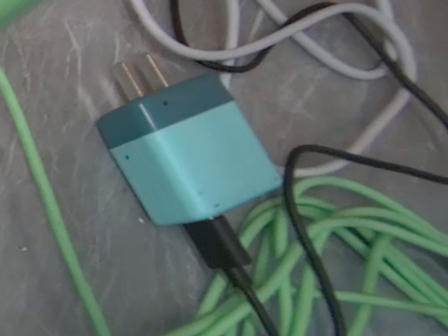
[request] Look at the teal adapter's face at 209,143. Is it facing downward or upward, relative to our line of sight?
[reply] Up.
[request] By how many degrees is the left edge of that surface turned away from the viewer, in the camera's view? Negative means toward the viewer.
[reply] -45
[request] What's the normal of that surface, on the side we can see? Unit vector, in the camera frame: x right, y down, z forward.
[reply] x=0.70, y=-0.22, z=-0.68
